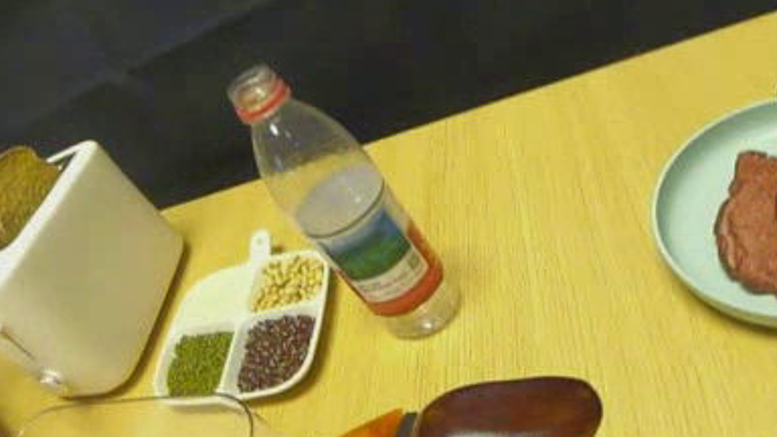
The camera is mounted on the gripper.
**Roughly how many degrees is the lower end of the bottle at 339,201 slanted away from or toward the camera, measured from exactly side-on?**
Away from the camera by 25 degrees.

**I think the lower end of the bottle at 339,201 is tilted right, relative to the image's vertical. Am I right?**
Yep.

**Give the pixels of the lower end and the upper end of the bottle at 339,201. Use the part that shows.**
444,325 and 240,74

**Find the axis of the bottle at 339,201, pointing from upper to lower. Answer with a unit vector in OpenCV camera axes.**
x=0.51, y=0.73, z=0.45

